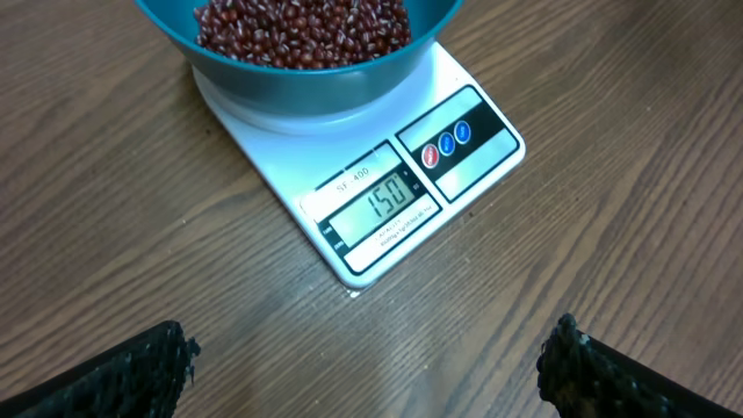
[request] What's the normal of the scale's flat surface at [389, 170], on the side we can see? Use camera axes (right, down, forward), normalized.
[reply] [0.14, -0.24, -0.96]
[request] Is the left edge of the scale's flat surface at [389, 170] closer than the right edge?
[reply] Yep
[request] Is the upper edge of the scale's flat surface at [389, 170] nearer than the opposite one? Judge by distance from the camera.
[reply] Nope
